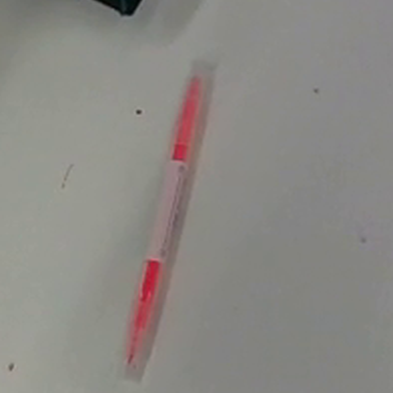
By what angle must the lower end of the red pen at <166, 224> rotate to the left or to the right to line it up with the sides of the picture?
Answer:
turn it 13° right
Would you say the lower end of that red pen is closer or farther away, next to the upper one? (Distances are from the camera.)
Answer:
closer
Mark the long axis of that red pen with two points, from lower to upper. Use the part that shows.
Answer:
<131, 376> and <202, 67>
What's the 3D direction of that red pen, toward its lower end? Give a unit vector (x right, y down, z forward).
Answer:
[-0.18, 0.91, -0.37]
